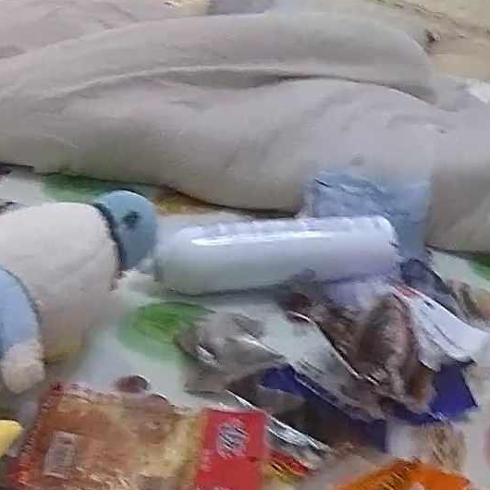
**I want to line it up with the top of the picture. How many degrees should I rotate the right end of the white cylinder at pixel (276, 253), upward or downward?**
turn it 6 deg downward

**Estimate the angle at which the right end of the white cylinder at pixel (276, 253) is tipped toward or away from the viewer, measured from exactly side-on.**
15 deg away from the viewer

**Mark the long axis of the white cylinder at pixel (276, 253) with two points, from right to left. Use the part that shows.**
(398, 241) and (154, 268)

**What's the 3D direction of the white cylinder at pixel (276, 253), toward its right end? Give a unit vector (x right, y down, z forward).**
[0.97, -0.10, 0.21]

